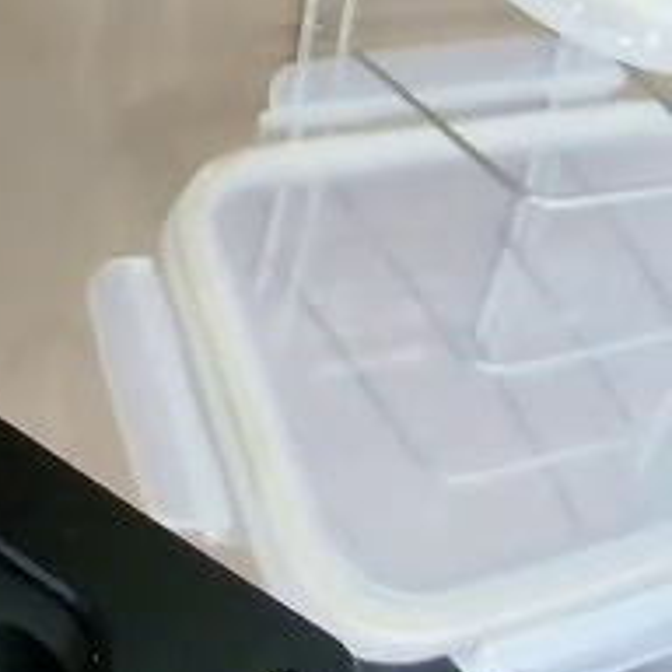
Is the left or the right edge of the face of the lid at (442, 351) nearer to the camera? The left edge.
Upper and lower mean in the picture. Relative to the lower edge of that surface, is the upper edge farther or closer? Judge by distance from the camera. Farther.
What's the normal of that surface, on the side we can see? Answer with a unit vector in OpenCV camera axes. [0.37, -0.65, -0.67]
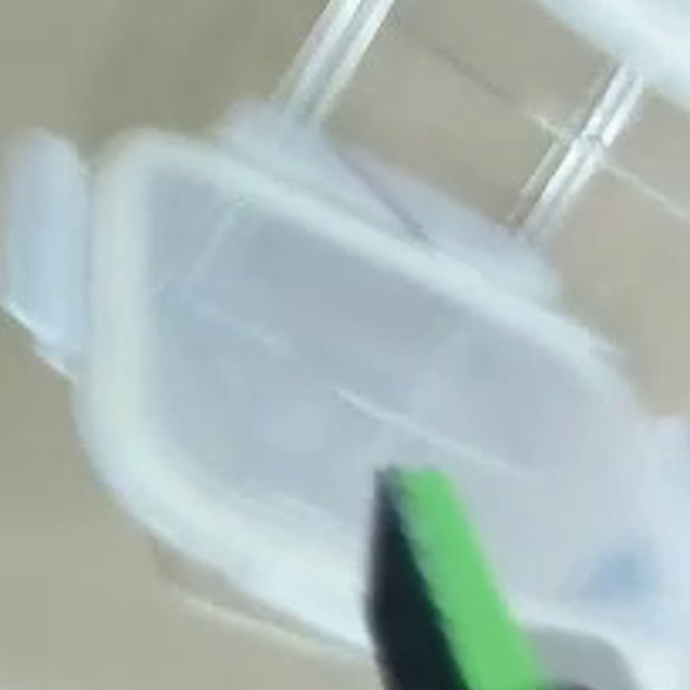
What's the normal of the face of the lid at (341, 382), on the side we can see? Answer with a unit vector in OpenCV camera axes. [0.59, -0.69, -0.42]
